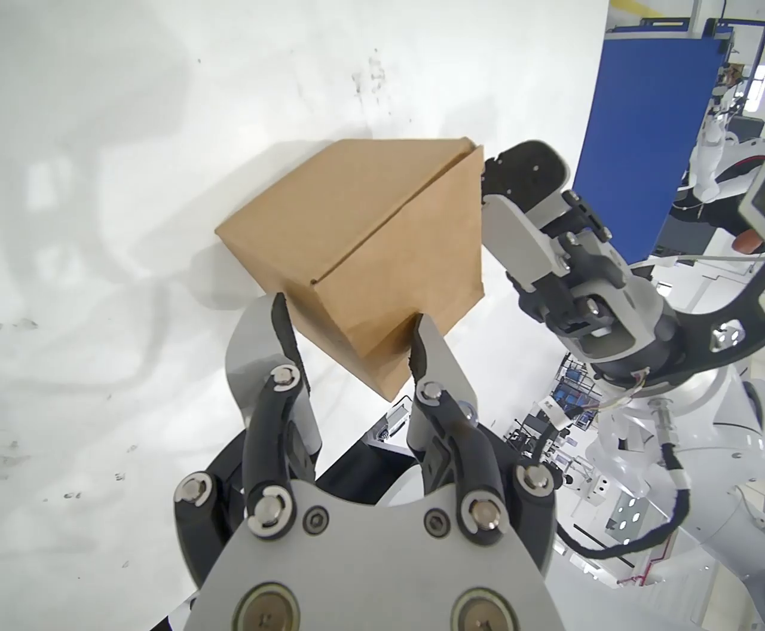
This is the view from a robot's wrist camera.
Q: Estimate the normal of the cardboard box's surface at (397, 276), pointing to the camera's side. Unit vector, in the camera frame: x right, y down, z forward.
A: (0.67, 0.42, -0.62)
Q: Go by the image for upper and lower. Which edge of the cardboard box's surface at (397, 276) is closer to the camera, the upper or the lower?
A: the upper edge
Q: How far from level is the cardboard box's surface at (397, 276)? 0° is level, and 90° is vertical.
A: 3 degrees
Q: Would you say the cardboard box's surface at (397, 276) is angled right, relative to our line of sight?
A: yes
